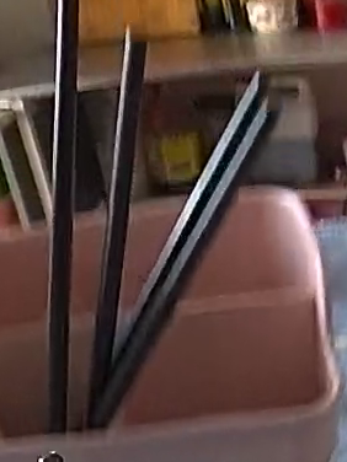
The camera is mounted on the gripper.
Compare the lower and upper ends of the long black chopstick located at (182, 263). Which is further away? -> the lower end
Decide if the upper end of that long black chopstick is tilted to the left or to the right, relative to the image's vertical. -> to the right
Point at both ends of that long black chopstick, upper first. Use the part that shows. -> (268, 100) and (94, 428)
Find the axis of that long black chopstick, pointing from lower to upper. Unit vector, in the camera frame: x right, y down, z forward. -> [0.42, -0.83, -0.37]
